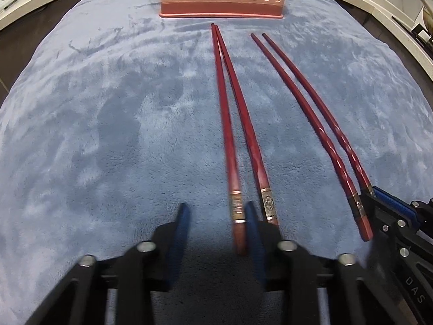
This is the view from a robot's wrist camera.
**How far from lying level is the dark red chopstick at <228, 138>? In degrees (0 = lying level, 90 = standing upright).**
0°

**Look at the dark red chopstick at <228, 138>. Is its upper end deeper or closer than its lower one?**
deeper

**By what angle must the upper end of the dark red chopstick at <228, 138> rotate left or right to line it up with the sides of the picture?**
turn it right by 7°

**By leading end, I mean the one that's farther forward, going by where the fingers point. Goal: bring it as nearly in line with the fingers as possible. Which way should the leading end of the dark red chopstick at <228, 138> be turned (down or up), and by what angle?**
turn it down by 48°

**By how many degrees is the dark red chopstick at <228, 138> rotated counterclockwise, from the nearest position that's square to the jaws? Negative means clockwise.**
6

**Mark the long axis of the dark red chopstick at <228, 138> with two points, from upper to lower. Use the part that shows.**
<212, 23> and <241, 254>

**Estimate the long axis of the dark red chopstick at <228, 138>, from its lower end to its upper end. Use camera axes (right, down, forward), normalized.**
(-0.08, -0.91, 0.41)

